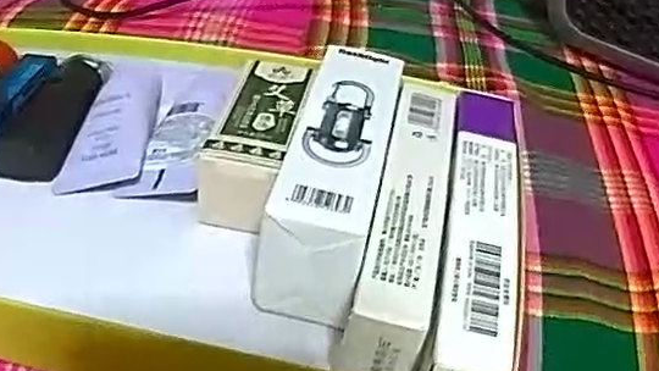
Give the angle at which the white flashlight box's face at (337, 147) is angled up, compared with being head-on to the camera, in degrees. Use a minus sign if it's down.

54

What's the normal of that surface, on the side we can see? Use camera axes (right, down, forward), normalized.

(0.16, -0.77, -0.62)

